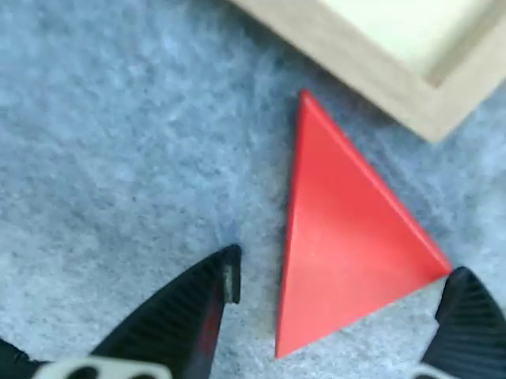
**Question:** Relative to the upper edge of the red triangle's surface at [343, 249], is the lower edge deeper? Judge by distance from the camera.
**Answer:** Yes.

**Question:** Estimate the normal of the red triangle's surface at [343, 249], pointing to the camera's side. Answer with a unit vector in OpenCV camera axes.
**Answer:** [-0.10, 0.52, -0.85]

